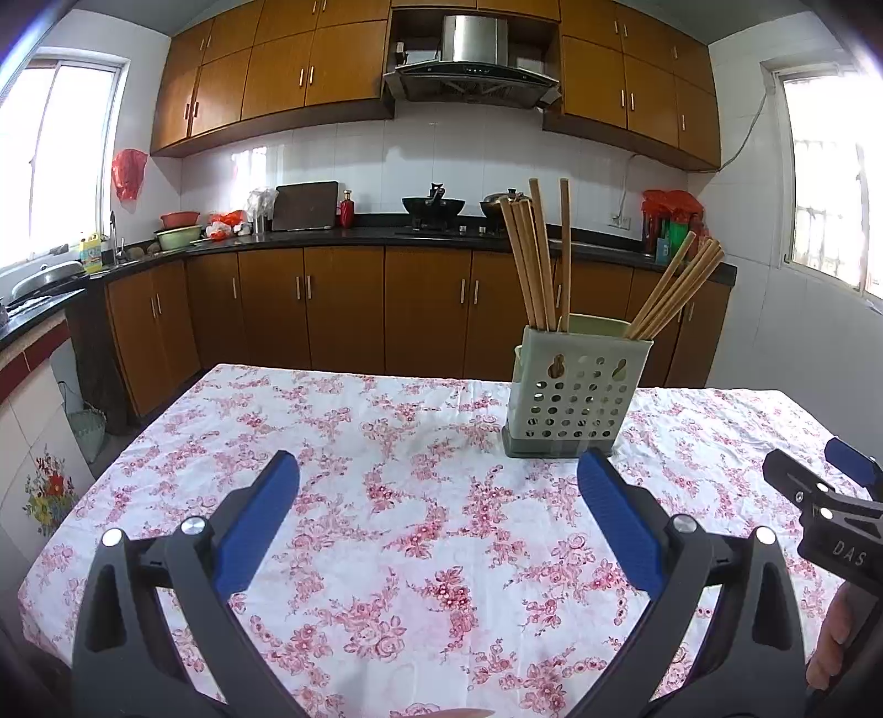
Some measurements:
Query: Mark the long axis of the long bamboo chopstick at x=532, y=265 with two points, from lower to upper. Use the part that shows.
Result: x=542, y=330 and x=519, y=200
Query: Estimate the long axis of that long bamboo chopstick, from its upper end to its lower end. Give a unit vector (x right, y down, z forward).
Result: x=0.29, y=0.72, z=0.63
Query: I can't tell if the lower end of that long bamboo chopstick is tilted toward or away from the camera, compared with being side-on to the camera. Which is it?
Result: Away
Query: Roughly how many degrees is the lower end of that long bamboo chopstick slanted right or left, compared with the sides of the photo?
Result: Right by 10 deg
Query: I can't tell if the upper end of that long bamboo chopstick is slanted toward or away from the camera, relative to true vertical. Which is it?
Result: Toward
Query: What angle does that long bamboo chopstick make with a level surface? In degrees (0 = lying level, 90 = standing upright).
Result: 63 deg
